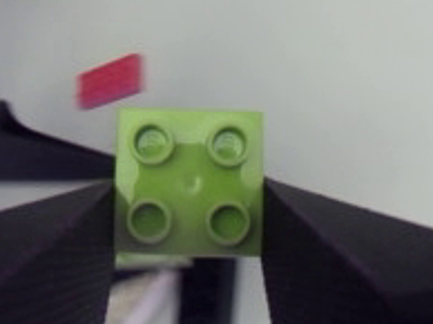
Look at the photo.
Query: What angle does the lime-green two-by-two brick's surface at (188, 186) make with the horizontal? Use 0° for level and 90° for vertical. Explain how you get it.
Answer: Normal (right, down, forward): [0.01, -0.01, -1.00]
Up: [-0.52, -0.23, -0.82]
Result: 35°.
